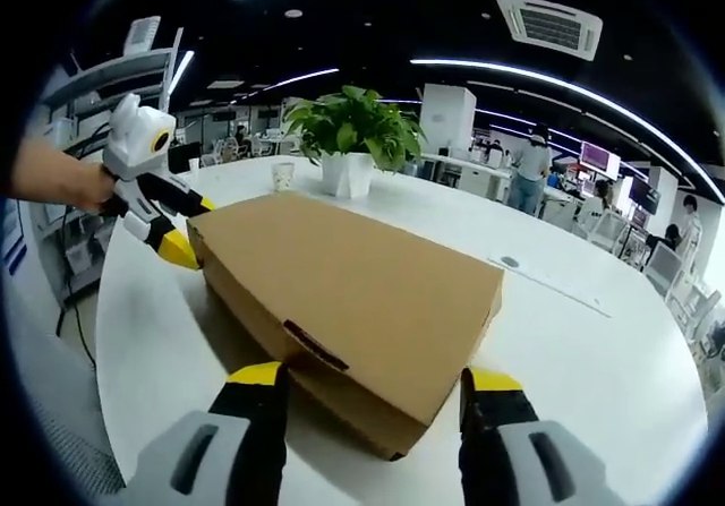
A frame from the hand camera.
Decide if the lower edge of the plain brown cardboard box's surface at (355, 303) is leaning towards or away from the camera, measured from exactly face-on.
Towards the camera.
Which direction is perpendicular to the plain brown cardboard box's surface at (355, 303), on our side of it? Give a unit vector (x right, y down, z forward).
x=0.07, y=-0.86, z=-0.50
